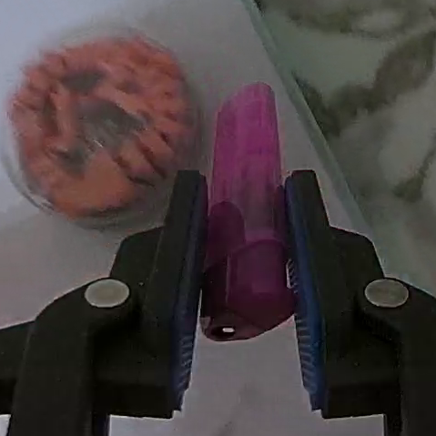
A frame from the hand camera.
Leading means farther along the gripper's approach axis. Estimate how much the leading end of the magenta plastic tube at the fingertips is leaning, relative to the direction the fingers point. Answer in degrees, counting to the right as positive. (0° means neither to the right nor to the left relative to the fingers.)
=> 1
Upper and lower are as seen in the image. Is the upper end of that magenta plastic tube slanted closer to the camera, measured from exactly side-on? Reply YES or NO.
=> NO
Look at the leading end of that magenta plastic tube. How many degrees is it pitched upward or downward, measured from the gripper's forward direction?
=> 16° up.
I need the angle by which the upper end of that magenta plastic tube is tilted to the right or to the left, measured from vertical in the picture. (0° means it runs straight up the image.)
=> 1° right.
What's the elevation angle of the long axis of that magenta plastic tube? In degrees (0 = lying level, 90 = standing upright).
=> 34°.
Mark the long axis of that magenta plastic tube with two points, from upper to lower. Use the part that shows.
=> (248, 83) and (245, 341)
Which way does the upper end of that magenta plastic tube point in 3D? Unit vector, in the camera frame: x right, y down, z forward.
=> x=0.05, y=-0.75, z=0.66
